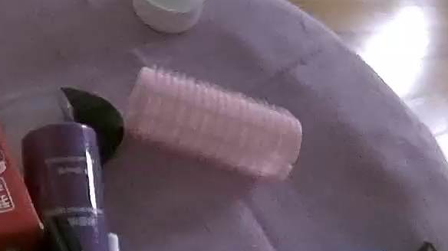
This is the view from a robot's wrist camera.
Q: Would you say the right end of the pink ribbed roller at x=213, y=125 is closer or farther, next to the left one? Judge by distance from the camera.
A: farther
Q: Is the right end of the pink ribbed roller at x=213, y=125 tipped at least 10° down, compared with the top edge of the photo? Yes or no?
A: yes
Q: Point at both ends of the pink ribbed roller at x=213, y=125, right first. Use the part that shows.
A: x=298, y=155 and x=126, y=96
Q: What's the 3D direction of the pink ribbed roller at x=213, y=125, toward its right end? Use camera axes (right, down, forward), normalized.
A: (0.92, 0.30, 0.24)
